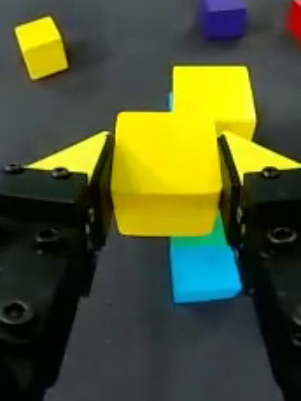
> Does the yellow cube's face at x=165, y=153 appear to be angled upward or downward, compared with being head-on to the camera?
Up.
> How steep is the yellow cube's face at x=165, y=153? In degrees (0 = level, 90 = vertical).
8 deg.
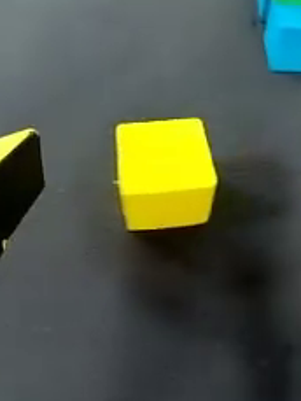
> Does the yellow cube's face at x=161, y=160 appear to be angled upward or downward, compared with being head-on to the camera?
Up.
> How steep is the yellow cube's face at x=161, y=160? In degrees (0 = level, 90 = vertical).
4 deg.
